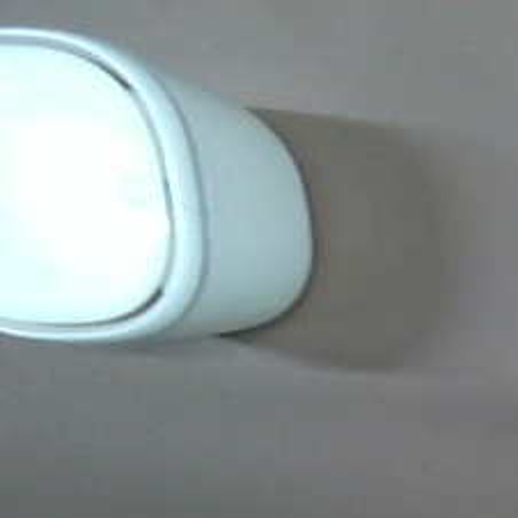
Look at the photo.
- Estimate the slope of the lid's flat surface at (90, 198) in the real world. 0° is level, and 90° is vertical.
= 1 deg
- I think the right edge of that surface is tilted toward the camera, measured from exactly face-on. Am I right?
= Yes
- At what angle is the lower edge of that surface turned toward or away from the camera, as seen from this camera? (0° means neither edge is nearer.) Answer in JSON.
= {"direction": "toward", "degrees": 2}
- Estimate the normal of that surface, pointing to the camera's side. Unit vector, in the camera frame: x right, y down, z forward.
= x=-0.47, y=0.00, z=-0.88
